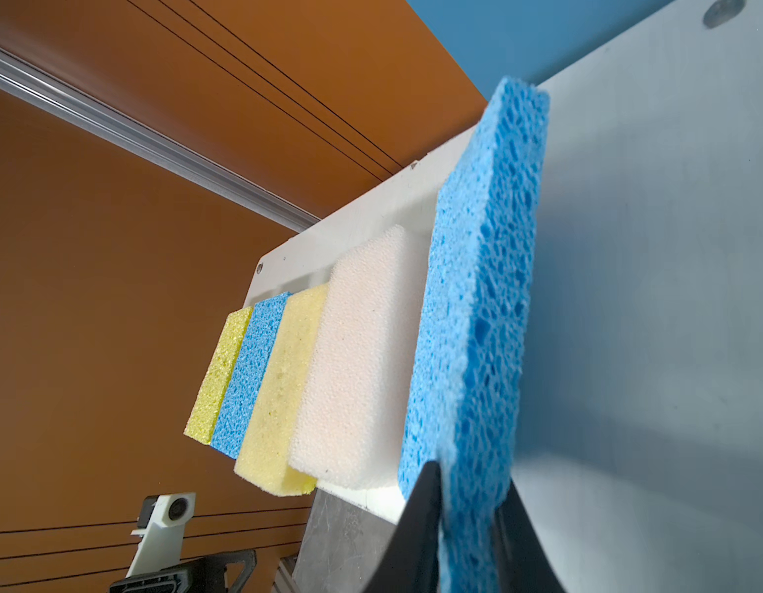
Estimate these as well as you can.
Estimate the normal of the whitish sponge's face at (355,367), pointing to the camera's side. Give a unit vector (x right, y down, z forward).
x=-0.79, y=-0.30, z=-0.53

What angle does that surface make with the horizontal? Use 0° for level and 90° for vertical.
2 degrees

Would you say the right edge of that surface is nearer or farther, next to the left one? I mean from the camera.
nearer

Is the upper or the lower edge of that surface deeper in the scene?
the upper edge

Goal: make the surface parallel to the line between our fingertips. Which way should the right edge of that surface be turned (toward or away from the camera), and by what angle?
turn it away from the camera by 40 degrees

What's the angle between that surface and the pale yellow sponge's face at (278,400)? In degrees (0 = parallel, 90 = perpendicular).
1 degree

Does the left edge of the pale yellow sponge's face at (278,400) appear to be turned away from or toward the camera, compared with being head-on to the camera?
away from the camera

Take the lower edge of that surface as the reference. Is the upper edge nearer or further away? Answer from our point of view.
further away

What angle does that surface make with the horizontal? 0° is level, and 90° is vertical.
1 degree

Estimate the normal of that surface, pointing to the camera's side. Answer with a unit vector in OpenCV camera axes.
x=-0.79, y=-0.32, z=-0.52

